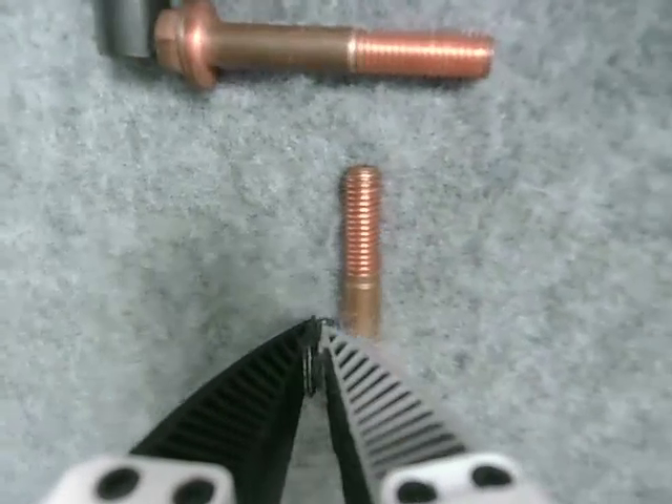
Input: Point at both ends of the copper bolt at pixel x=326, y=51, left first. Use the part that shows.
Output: x=155, y=42 and x=491, y=59
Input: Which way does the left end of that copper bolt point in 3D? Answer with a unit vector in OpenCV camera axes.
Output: x=-0.98, y=-0.12, z=0.17
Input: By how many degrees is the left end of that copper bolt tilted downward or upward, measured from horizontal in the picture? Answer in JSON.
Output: {"direction": "up", "degrees": 3}
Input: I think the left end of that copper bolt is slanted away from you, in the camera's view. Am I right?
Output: Yep
